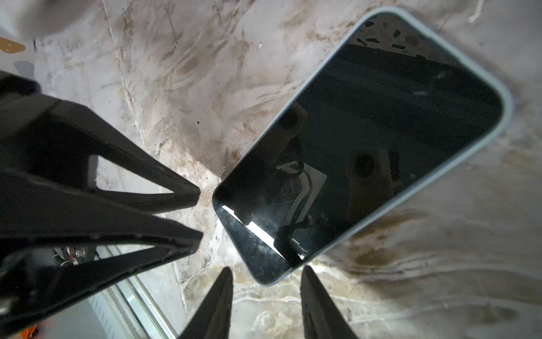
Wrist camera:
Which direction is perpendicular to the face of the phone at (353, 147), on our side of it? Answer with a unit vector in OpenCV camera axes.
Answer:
(-0.46, 0.03, -0.89)
